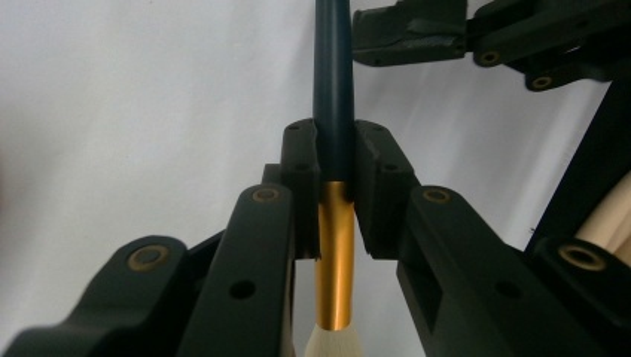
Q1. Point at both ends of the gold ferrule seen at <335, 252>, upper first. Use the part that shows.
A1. <336, 182> and <335, 329>

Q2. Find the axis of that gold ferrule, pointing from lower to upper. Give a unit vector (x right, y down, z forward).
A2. x=0.00, y=-0.99, z=-0.16

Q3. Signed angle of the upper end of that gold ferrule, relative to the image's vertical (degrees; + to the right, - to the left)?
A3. 0

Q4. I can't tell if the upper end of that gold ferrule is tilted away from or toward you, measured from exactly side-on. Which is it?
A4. Toward

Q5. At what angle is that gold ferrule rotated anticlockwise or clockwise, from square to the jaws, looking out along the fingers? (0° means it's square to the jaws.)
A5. 0 degrees

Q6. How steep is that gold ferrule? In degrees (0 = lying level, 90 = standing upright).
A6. 2 degrees

